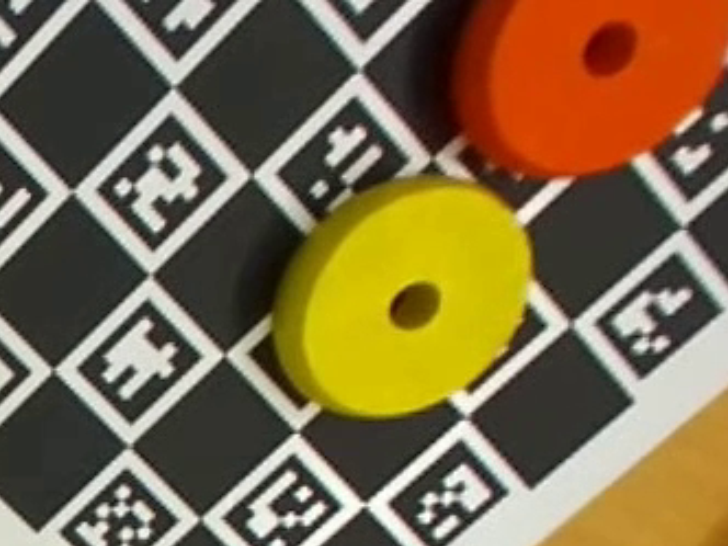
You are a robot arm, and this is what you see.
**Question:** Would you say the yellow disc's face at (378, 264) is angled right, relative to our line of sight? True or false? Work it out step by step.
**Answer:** Normal (right, down, forward): [0.50, 0.18, -0.85]
Result: true

